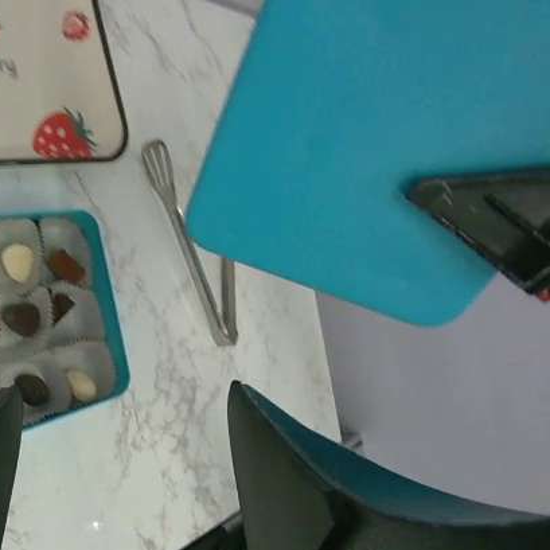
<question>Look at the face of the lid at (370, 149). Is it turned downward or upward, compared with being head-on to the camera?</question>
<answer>down</answer>
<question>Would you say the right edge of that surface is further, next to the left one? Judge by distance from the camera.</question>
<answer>yes</answer>
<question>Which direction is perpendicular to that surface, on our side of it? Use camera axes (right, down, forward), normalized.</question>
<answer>(0.11, 0.43, -0.90)</answer>
